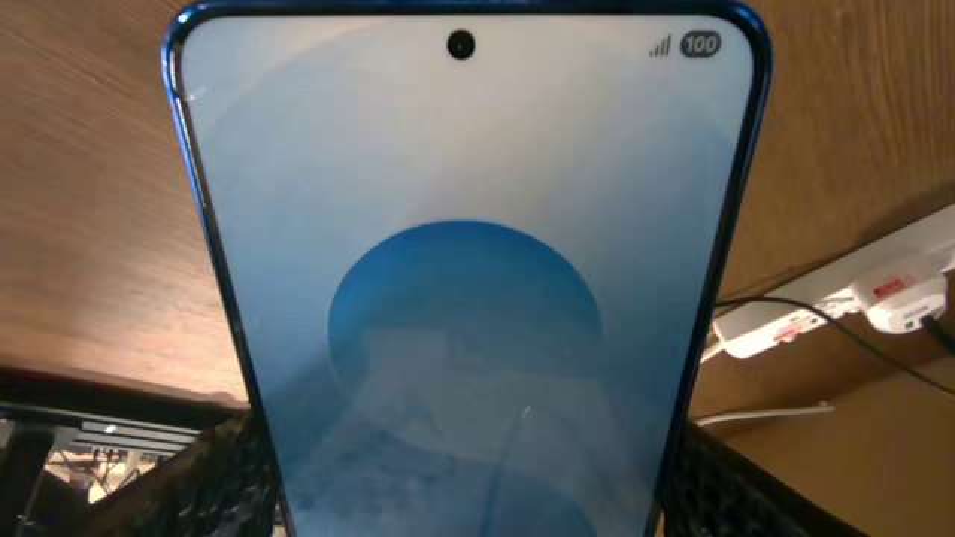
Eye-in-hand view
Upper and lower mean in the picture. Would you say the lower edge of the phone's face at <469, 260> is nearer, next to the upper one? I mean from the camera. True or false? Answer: false
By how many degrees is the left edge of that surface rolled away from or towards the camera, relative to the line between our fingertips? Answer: away by 2°
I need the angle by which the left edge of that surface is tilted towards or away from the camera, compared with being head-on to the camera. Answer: away by 3°
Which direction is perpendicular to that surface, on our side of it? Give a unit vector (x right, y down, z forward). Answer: (-0.04, 0.42, -0.90)
